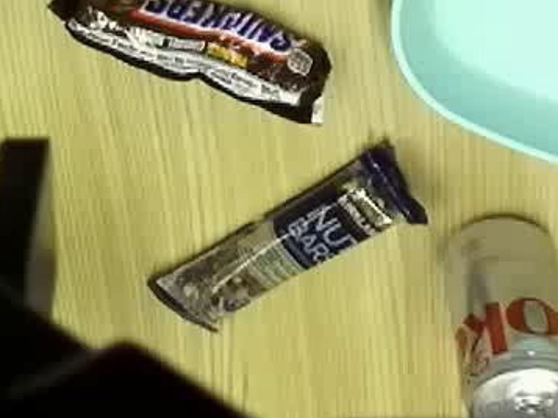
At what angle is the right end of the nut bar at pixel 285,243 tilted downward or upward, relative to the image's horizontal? 31 degrees upward
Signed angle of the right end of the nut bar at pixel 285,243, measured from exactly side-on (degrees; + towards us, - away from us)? 25
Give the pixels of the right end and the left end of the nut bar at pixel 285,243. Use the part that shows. 406,170 and 165,316
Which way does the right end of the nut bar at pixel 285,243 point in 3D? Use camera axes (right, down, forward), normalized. (0.77, -0.48, -0.41)
